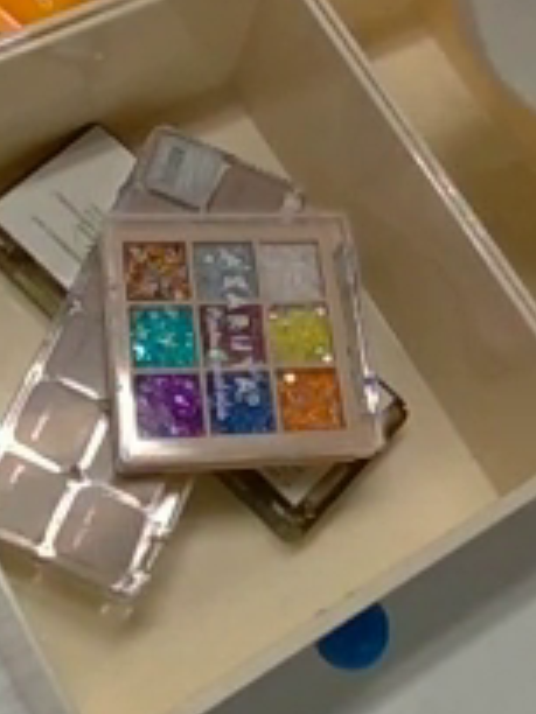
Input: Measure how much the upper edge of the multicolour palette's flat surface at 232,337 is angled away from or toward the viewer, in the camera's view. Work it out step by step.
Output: Normal (right, down, forward): [0.24, -0.37, -0.90]
Result: away by 23°
